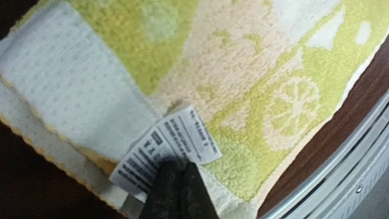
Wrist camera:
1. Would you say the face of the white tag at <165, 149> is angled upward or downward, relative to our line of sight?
Down.
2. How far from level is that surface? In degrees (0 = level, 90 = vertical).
6°.
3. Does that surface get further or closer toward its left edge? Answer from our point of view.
Closer.
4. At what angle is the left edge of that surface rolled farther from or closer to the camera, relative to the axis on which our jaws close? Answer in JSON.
{"direction": "closer", "degrees": 32}
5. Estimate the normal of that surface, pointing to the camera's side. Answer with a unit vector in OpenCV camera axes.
(0.58, 0.33, -0.74)
